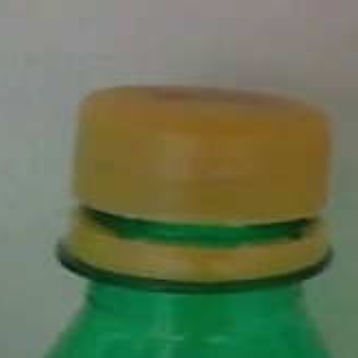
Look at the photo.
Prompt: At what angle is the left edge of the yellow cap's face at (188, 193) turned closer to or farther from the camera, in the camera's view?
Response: farther from the camera by 16 degrees

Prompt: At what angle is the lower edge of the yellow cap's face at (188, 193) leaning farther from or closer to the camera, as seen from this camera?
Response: farther from the camera by 1 degree

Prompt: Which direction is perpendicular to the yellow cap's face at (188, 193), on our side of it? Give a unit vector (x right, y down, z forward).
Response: x=-0.28, y=-0.01, z=-0.96

